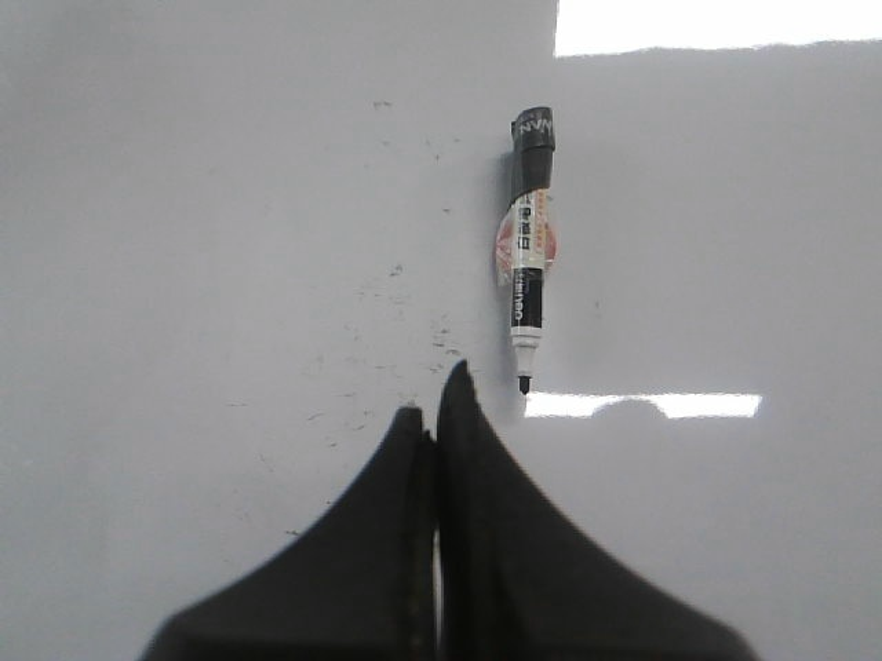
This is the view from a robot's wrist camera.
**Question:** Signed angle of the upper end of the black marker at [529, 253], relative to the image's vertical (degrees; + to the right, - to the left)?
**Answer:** 2

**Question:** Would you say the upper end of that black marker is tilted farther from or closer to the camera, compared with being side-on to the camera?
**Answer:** farther from the camera

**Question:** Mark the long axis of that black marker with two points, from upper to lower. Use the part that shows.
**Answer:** [535, 108] and [523, 393]

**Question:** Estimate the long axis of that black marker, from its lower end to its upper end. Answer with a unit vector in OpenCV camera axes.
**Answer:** x=0.06, y=-0.99, z=0.13

